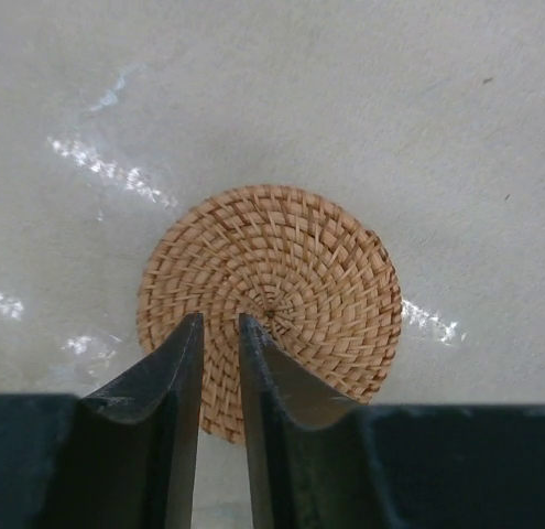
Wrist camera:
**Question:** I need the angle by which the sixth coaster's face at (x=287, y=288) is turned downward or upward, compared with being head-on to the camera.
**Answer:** downward by 4 deg

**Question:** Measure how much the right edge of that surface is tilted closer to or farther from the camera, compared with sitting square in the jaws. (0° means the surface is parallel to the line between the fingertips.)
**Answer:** closer to the camera by 4 deg

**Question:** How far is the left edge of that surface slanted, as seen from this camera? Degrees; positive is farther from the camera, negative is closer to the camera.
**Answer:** -4

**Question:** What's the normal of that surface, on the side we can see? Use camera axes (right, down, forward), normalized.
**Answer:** x=0.04, y=0.02, z=-1.00

